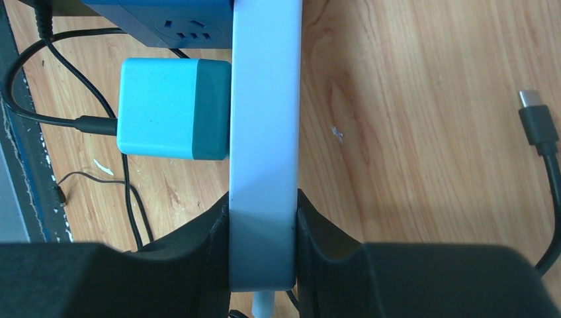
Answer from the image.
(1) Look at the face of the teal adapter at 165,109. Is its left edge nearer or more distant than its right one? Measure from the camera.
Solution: More distant.
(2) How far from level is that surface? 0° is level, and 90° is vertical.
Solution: 27°.
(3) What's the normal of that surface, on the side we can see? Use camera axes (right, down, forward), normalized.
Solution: [-0.08, -0.03, -1.00]
